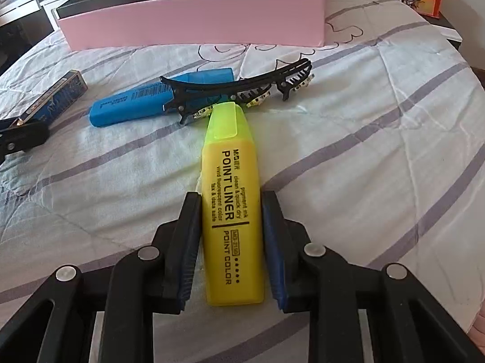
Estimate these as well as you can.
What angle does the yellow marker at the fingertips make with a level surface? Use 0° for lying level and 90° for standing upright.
7 deg.
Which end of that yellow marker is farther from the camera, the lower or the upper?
The upper end.
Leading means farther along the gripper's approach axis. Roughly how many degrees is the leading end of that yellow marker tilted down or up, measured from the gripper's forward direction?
38 deg up.
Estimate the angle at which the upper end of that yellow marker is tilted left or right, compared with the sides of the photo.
2 deg left.
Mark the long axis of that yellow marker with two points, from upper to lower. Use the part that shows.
(x=228, y=102) and (x=235, y=306)
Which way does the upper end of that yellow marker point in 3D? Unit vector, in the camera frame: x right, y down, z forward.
x=-0.06, y=-0.89, z=0.44
